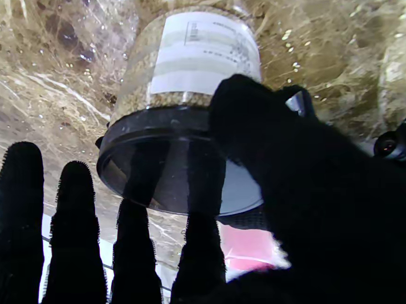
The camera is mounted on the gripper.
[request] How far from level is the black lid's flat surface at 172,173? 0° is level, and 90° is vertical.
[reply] 7 degrees
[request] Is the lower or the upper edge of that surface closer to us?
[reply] The upper edge
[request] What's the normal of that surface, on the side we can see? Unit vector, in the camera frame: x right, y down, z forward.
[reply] (-0.04, 0.76, -0.65)
